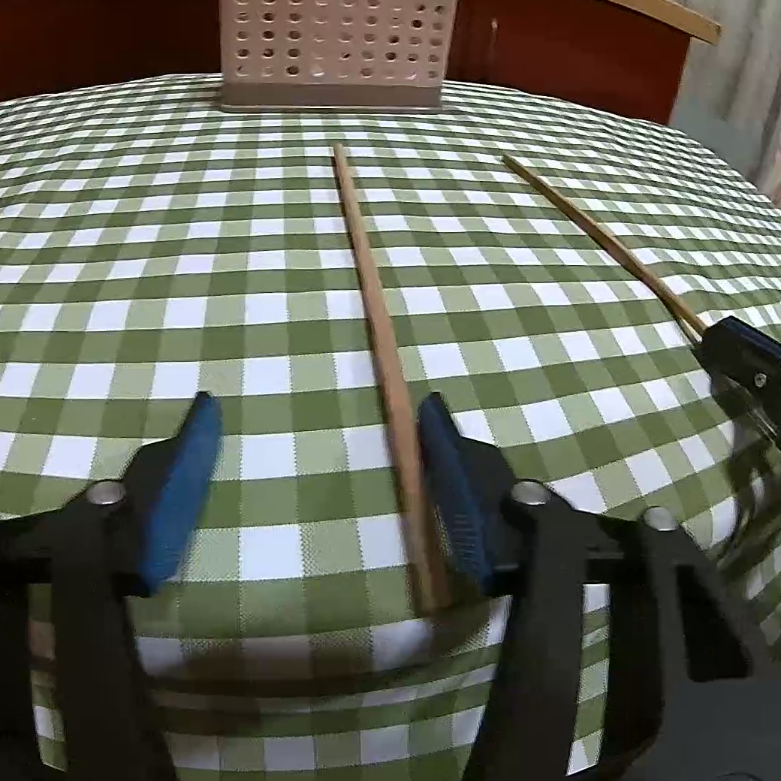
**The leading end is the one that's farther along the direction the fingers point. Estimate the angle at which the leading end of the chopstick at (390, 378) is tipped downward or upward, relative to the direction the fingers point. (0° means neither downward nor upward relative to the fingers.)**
Up by 26°.

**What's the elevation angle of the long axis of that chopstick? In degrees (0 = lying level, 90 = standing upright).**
1°.

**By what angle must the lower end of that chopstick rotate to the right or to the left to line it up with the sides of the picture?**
Turn it left by 12°.

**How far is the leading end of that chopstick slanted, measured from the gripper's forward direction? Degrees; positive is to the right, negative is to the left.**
-4

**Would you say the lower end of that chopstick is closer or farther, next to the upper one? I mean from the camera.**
Closer.

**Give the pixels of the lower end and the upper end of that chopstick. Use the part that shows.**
(435, 612) and (335, 144)

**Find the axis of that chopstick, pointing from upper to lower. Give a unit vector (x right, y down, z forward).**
(0.17, 0.80, -0.57)

